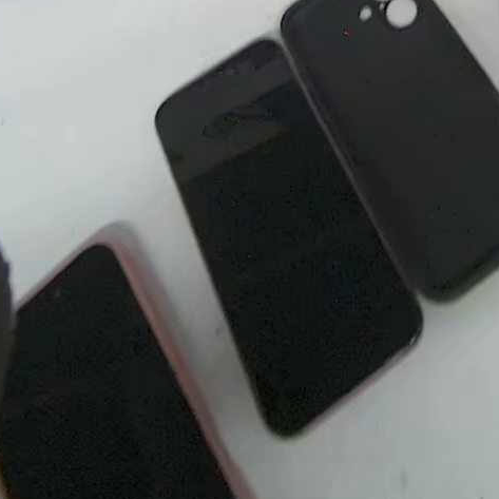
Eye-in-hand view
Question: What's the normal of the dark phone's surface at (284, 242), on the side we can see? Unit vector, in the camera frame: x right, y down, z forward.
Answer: x=-0.28, y=-0.24, z=-0.93

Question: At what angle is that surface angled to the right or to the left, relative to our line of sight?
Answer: 14° to the left

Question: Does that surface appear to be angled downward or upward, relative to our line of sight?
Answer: upward

